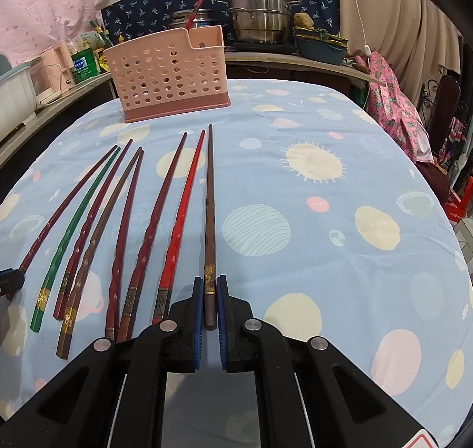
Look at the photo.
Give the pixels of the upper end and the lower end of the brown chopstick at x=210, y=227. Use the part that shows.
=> x=210, y=124 and x=209, y=330
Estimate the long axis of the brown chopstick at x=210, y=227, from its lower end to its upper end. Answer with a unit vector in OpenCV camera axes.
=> [-0.07, -0.78, 0.63]
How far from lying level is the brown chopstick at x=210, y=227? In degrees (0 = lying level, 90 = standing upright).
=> 0 degrees.
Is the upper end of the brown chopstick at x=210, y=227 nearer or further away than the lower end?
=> Further away.
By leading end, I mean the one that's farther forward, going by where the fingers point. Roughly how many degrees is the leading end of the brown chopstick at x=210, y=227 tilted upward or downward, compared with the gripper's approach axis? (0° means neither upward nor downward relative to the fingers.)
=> Upward by 38 degrees.
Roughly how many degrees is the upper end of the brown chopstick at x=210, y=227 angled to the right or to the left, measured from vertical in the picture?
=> 0 degrees.
